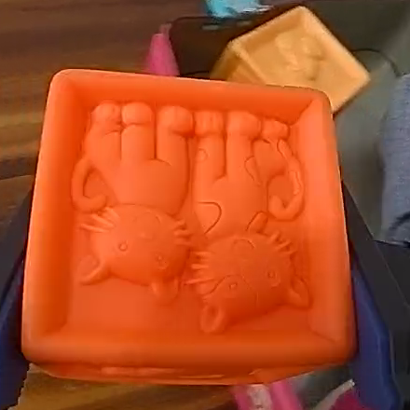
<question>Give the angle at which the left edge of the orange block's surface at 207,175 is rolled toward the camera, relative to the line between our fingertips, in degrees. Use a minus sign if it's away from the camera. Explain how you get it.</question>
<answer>Normal (right, down, forward): (0.16, -0.32, -0.93)
Line between the fingertips: (1.00, 0.00, 0.04)
Result: 7</answer>
